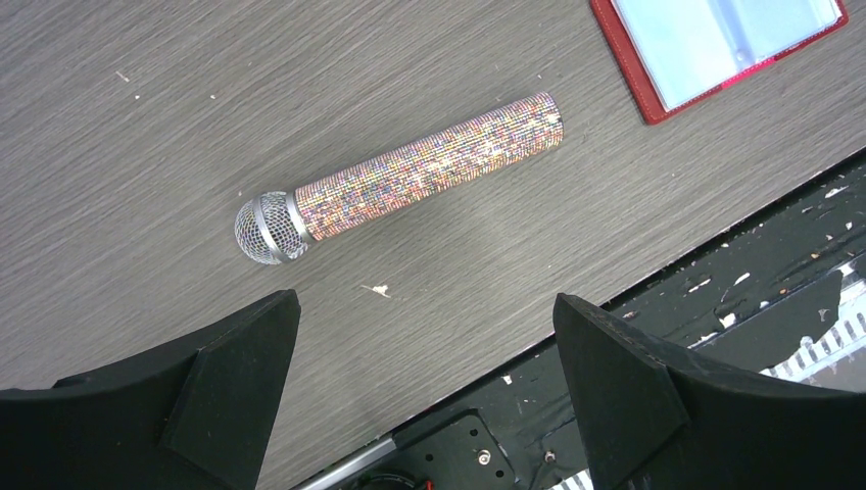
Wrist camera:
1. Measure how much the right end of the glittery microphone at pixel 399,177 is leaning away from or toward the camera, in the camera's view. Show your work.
Ends: right 559,113; left 238,243
Axis, left to right (right, down, forward): [0.93, -0.38, 0.01]
Result: 0 deg.
